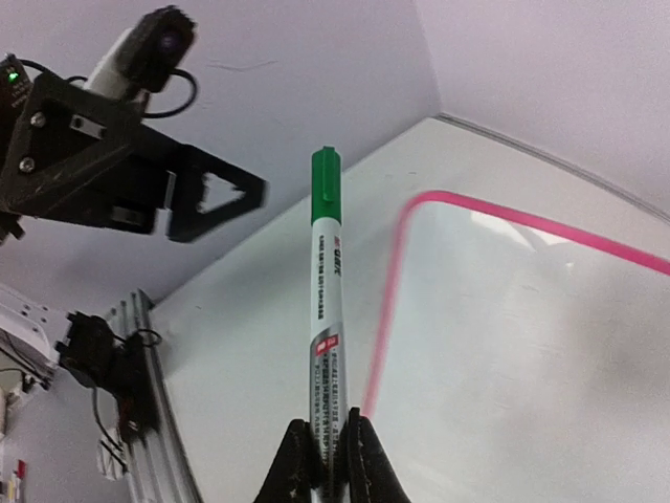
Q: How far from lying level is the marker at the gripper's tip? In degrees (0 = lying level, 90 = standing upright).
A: 9°
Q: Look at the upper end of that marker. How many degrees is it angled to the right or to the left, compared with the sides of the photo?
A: 1° to the left
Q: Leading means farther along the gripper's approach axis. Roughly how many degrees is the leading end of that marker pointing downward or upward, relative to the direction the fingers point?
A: 28° upward
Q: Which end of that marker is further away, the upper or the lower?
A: the upper end
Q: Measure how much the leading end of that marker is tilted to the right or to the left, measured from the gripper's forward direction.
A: 0°
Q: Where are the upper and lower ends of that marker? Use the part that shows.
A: (326, 147) and (330, 502)
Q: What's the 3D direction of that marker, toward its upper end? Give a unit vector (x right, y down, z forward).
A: x=-0.02, y=-0.82, z=0.58
